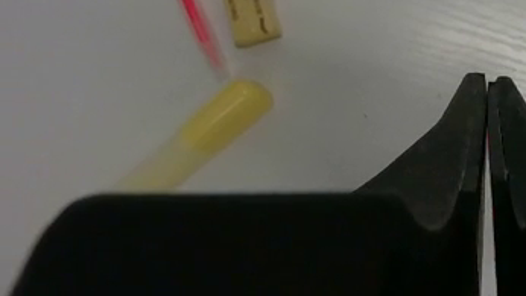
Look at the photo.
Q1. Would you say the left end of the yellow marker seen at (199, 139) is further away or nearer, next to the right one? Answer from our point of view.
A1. further away

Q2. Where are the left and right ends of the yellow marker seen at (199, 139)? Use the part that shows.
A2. (129, 200) and (261, 84)

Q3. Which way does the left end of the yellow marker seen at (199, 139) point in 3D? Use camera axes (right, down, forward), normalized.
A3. (-0.68, 0.60, 0.42)

